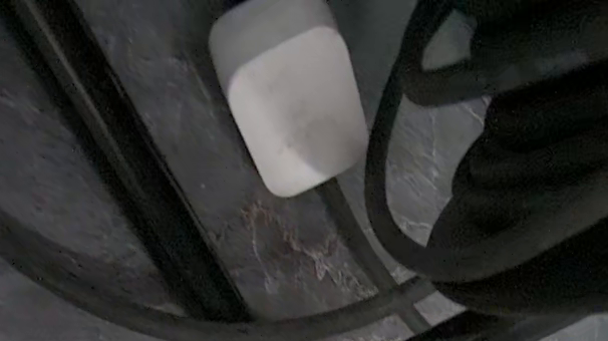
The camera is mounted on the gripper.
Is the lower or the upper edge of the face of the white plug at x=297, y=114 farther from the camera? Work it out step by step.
Normal (right, down, forward): [0.25, 0.62, -0.75]
Result: Lower
